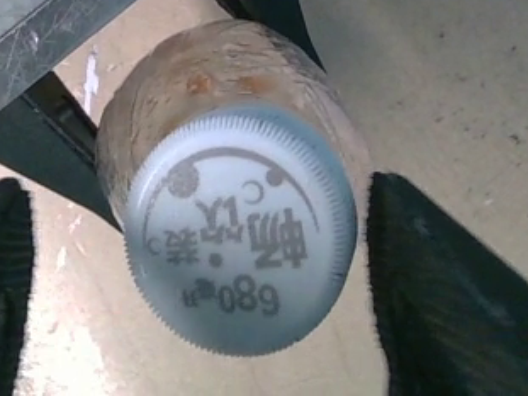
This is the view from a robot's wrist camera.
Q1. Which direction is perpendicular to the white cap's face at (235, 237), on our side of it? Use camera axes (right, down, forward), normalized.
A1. x=0.00, y=0.29, z=-0.96

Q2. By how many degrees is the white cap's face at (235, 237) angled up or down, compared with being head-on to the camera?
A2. Down by 20 deg

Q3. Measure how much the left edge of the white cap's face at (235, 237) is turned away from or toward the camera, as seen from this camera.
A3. Away by 3 deg

